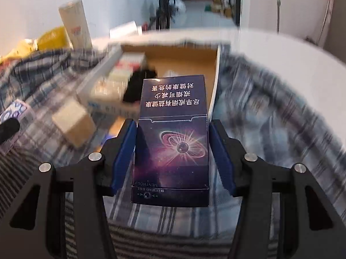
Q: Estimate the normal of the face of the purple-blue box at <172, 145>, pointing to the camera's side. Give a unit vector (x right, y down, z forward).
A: [-0.15, -0.33, -0.93]
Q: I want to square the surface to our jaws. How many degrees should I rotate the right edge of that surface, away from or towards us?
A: turn it away from us by 10 deg
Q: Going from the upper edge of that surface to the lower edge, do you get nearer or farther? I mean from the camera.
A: nearer
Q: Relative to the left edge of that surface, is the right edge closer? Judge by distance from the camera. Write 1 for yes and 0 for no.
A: 1
